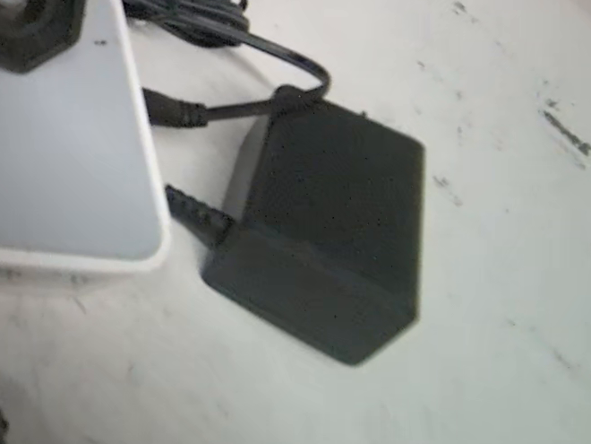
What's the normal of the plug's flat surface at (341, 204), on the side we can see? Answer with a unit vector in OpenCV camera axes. x=0.63, y=-0.37, z=-0.68
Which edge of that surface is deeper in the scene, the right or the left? right
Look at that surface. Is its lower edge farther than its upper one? no
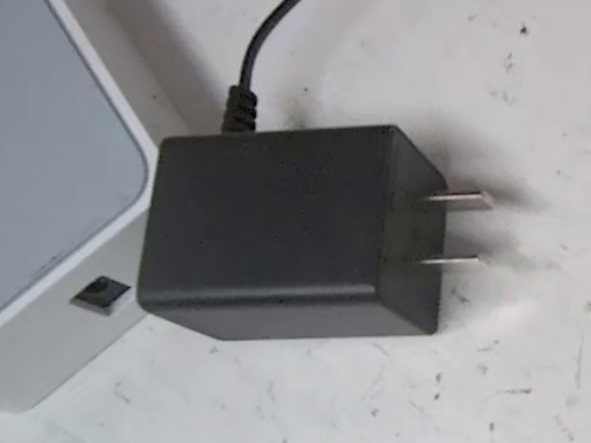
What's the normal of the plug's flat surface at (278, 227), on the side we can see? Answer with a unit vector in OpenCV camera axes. x=-0.53, y=-0.34, z=-0.77
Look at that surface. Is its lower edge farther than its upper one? no
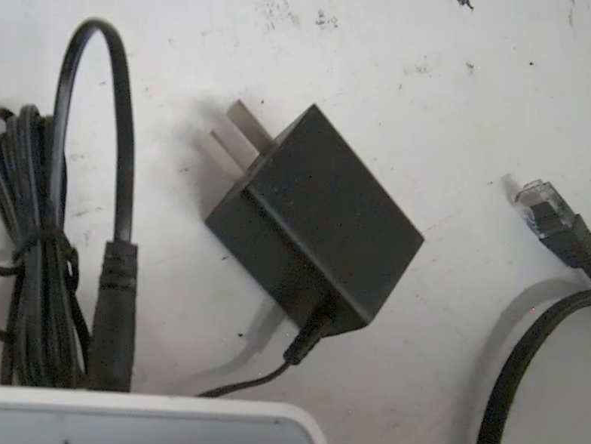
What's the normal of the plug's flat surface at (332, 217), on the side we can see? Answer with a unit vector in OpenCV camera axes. x=0.62, y=-0.33, z=-0.71
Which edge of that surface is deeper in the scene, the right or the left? right
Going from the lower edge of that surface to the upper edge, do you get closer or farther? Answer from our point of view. farther
